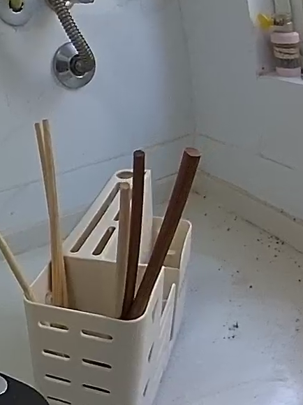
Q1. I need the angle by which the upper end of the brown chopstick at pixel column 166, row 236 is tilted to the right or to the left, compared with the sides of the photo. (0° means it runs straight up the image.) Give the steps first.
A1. Ends: upper column 193, row 149; lower column 131, row 320
Result: 20° right

